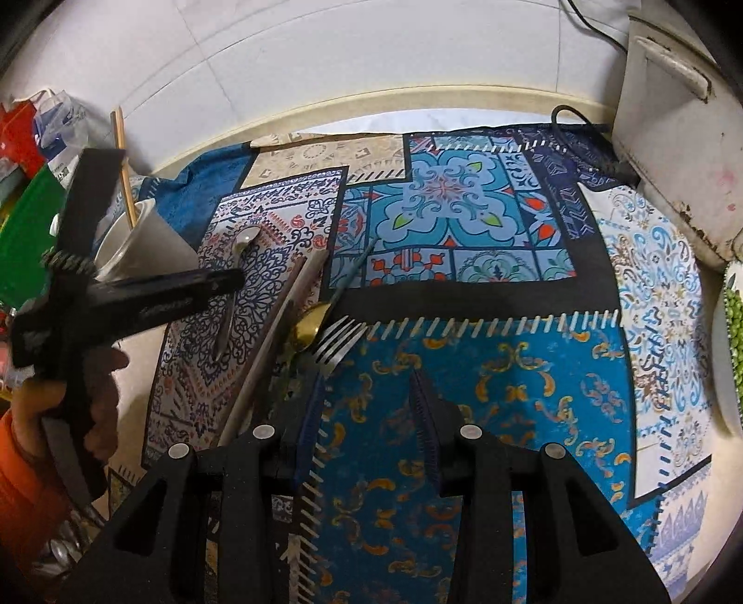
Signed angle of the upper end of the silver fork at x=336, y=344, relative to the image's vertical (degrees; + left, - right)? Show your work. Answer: Ends: upper x=357, y=317; lower x=316, y=370
Result: -38
